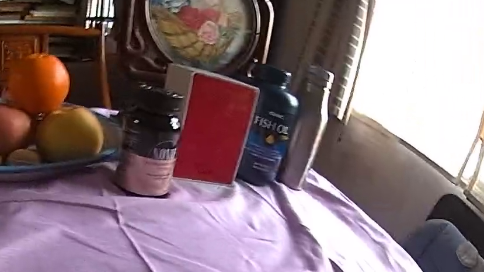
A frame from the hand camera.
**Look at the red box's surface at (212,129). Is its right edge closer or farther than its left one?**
farther

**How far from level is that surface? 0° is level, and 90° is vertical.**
89 degrees

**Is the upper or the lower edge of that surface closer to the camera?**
the upper edge

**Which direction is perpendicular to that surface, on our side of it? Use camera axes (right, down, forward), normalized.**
(0.47, 0.30, -0.83)

